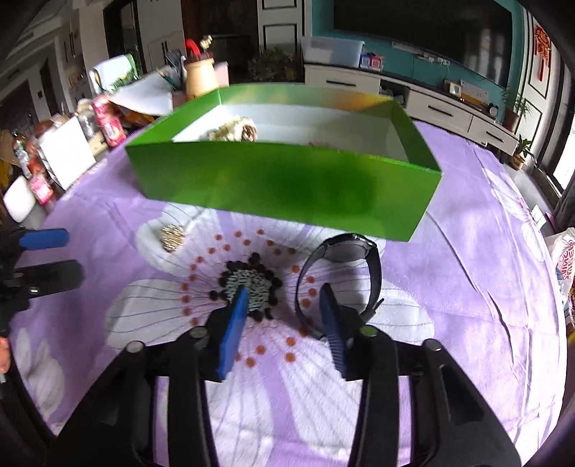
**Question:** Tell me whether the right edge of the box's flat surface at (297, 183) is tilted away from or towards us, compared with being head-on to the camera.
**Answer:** towards

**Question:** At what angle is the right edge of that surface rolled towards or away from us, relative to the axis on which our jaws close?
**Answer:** towards by 14 deg

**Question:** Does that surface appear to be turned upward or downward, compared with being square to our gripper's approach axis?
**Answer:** down

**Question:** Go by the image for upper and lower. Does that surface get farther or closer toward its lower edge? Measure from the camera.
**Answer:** farther

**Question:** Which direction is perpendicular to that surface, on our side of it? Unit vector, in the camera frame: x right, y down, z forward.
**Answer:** x=-0.24, y=0.76, z=-0.60

